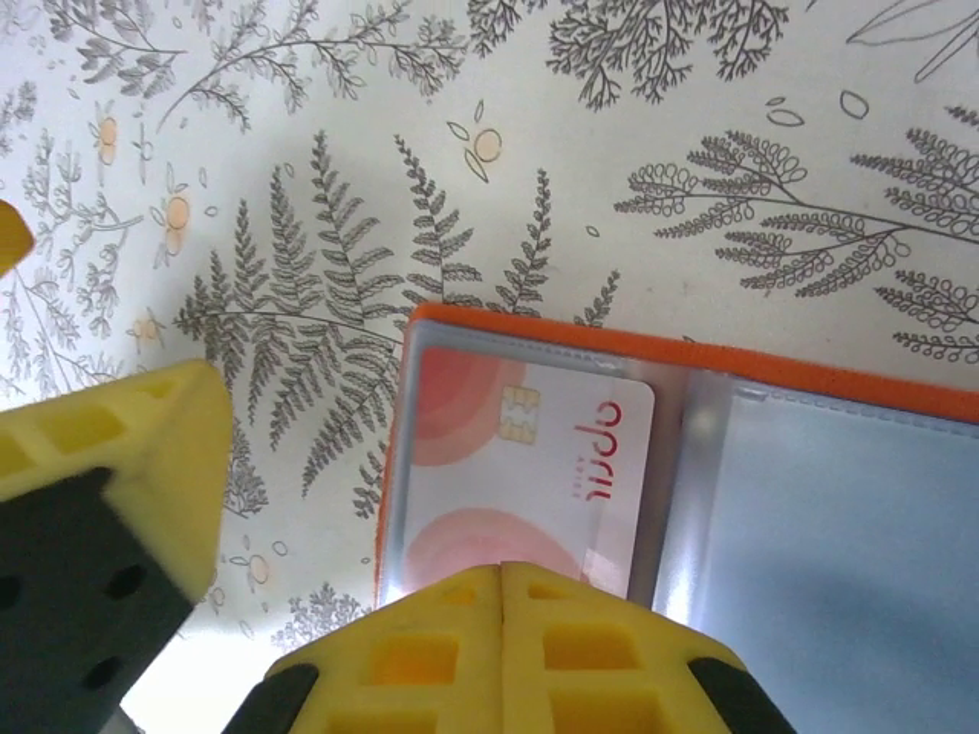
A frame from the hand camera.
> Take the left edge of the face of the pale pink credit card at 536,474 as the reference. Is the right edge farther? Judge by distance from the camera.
No
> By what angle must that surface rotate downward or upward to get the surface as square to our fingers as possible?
Turn it 26° down
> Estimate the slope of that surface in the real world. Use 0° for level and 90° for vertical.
6°
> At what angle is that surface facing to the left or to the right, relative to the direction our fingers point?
29° left
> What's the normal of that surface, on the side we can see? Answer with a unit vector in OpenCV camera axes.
(-0.45, 0.00, -0.89)
